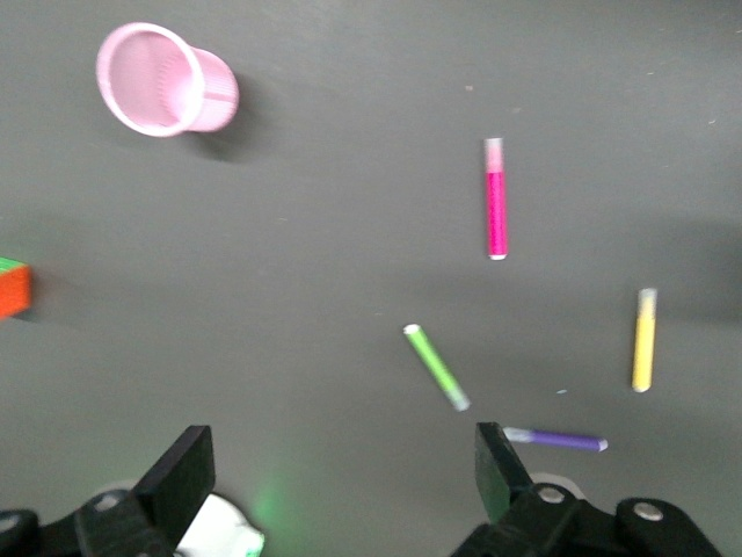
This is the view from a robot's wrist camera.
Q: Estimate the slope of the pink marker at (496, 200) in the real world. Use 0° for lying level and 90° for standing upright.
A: 2°
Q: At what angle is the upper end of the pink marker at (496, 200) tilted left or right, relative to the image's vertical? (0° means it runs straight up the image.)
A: left by 3°
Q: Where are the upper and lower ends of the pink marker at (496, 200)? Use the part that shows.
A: (493, 138) and (499, 259)
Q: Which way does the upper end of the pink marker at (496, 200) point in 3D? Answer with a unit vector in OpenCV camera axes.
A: x=-0.12, y=-0.96, z=-0.27
